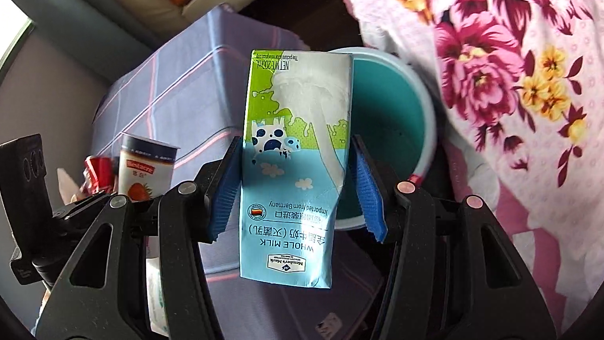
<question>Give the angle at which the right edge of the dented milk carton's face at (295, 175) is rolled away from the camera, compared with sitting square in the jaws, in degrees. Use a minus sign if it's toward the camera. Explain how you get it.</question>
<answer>Normal (right, down, forward): [-0.12, 0.12, -0.98]
Line between the fingertips: [1.00, 0.00, 0.02]
Result: -9</answer>
